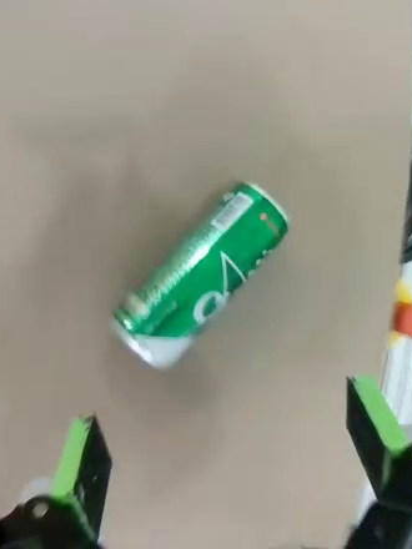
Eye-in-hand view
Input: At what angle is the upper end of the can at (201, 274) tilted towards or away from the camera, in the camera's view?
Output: 7° away from the camera
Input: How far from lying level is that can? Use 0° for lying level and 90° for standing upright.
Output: 0°
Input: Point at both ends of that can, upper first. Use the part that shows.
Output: (272, 198) and (130, 350)
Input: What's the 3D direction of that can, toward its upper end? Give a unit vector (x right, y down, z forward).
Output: [0.68, -0.73, 0.13]
